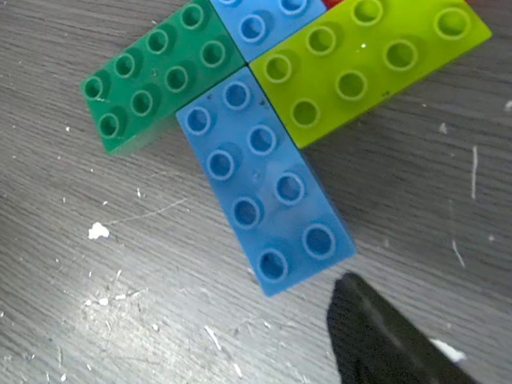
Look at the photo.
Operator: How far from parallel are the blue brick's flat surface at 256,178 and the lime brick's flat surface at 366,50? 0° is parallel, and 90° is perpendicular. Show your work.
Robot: Normal (right, down, forward): x=-0.18, y=0.06, z=-0.98
Other normal: x=-0.15, y=0.09, z=-0.99
Result: 3 degrees
